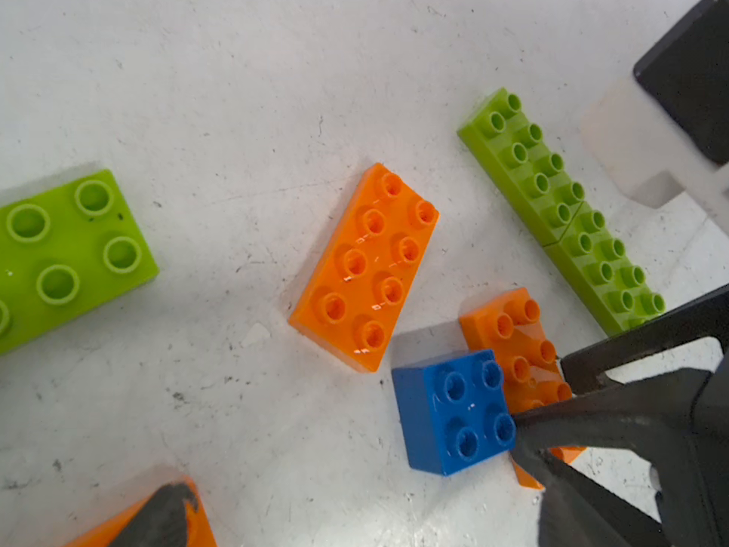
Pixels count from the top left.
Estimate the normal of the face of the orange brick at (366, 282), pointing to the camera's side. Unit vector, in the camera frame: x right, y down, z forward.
(0.52, -0.17, -0.84)
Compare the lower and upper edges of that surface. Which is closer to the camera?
lower
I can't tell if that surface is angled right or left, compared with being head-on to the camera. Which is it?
right
